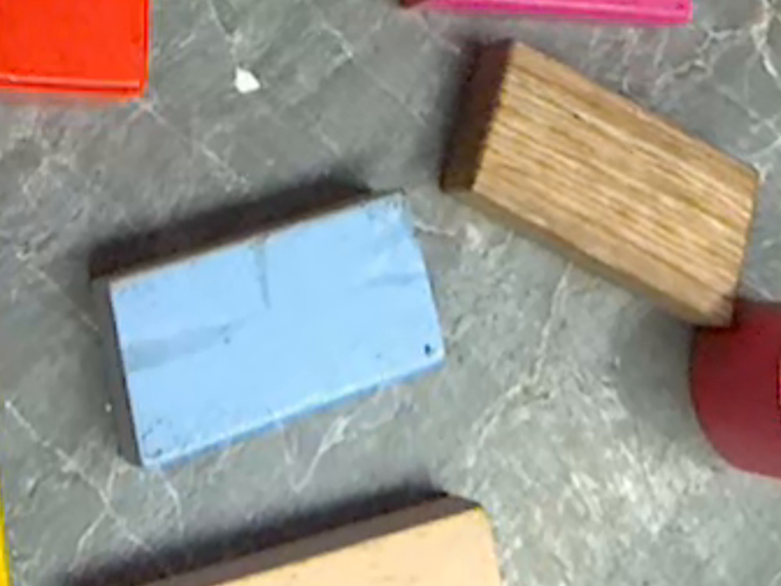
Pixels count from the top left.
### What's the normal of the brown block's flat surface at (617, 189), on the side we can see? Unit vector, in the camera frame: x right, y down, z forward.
x=0.39, y=0.05, z=-0.92

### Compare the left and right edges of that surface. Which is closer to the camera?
Left.

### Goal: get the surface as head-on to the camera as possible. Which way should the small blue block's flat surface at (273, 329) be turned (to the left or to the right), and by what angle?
Turn it left by 20 degrees.

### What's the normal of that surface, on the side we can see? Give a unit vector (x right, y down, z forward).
x=0.40, y=0.02, z=-0.92

